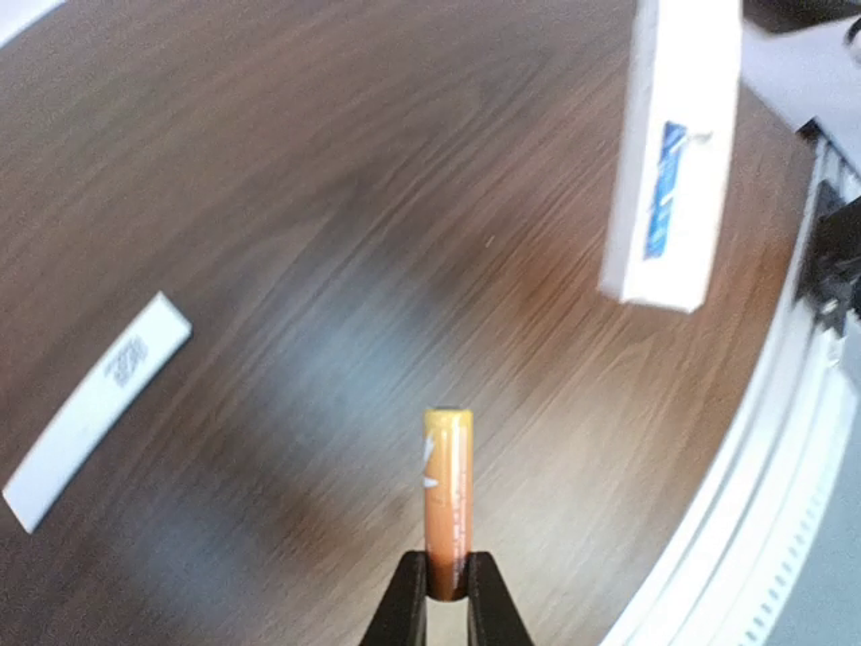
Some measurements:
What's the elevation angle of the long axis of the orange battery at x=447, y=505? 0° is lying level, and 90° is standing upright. 14 deg.
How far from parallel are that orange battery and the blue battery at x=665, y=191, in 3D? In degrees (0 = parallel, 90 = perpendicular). 20 deg.
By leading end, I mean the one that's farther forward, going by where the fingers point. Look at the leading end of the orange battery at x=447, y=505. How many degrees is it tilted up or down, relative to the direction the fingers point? Up by 63 deg.
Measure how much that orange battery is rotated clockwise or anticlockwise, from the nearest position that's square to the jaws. 0 deg.
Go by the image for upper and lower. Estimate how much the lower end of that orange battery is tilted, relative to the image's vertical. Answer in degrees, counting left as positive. 0
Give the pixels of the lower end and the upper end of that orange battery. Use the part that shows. x=447, y=600 and x=448, y=410
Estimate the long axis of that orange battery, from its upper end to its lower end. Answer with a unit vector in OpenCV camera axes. (-0.01, 1.00, -0.08)
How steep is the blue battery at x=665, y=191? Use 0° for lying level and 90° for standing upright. 32 deg.
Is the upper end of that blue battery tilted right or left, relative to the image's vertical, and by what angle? Right by 9 deg.
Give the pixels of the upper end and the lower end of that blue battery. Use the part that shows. x=675, y=122 and x=652, y=259
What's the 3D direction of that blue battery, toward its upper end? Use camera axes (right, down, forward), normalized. (0.16, -0.96, -0.22)
